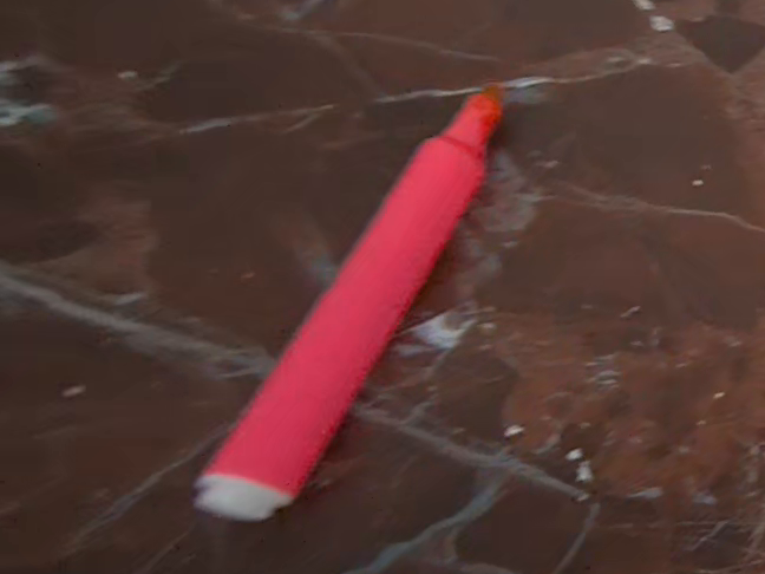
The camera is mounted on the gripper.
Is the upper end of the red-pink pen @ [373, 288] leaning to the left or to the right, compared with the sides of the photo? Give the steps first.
Ends: upper [496, 90]; lower [229, 518]
Result: Right
